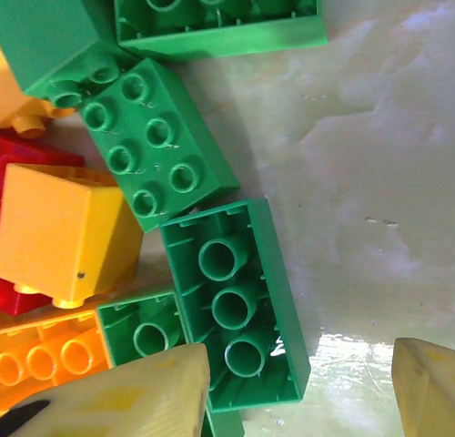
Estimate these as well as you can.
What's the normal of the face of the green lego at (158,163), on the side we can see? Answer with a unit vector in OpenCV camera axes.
[-0.37, 0.09, -0.92]
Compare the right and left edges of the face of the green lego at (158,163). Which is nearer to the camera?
the right edge
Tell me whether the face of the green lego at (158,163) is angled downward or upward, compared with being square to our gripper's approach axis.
upward
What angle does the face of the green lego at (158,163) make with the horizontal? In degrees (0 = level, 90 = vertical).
0 deg
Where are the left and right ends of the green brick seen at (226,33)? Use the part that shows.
(118,39) and (327,28)
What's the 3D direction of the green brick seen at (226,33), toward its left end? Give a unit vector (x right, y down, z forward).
[-0.95, -0.02, 0.31]
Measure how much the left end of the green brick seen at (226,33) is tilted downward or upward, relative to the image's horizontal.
3 deg downward
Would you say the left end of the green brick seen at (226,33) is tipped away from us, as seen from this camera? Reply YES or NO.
YES
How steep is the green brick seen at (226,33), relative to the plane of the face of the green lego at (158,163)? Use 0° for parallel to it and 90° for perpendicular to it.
4 deg
